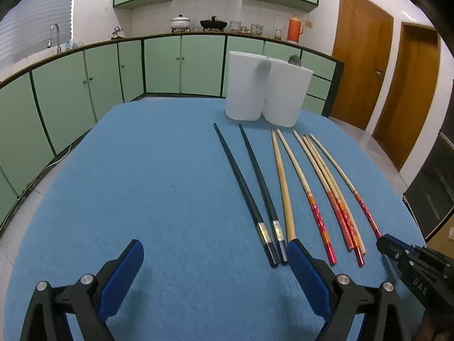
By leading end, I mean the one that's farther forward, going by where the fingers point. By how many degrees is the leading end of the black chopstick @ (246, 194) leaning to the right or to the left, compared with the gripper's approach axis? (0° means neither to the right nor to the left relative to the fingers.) Left by 14 deg.
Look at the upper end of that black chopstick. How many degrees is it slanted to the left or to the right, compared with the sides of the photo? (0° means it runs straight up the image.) Left by 24 deg.
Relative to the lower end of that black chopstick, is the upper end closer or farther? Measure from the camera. Farther.
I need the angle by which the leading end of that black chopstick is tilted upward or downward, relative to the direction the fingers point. Up by 31 deg.
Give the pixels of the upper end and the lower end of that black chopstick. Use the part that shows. (214, 123) and (276, 266)
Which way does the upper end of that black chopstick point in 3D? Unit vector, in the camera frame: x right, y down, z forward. (-0.25, -0.63, 0.74)
